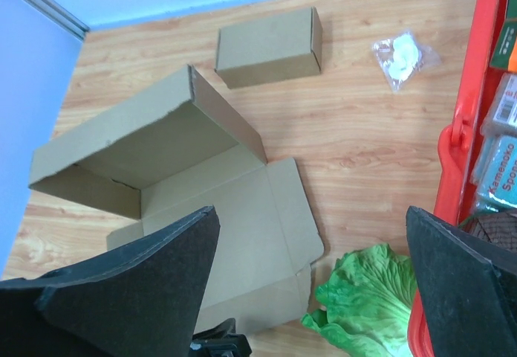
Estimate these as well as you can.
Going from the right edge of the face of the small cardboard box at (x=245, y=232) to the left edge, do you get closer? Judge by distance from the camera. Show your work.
Normal (right, down, forward): (-0.44, -0.28, -0.85)
Result: no
